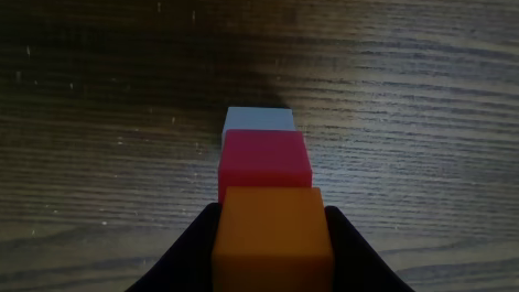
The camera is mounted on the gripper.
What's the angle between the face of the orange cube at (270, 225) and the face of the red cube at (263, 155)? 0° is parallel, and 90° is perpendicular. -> 4 degrees.
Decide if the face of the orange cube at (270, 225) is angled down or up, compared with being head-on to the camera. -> Up.
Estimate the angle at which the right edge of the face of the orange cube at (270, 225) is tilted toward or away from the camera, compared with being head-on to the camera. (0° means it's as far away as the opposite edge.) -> Away from the camera by 1 degree.
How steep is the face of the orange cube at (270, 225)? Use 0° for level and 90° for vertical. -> 79 degrees.
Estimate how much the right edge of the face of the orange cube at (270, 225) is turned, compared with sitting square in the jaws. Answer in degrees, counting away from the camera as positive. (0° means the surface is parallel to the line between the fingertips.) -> 2
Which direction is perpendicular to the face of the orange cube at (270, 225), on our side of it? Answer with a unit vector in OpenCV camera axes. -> x=0.00, y=-0.81, z=-0.59
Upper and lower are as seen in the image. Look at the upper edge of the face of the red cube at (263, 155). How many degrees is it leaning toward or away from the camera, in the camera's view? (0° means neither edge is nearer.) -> Away from the camera by 57 degrees.
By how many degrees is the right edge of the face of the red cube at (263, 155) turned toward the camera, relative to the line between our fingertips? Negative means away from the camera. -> -2
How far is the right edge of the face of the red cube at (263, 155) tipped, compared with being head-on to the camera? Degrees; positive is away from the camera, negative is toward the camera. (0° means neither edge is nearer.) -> 1
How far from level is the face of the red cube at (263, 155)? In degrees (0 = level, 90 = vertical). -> 83 degrees.
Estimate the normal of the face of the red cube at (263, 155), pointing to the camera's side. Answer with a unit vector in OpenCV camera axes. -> x=0.01, y=-0.85, z=-0.53
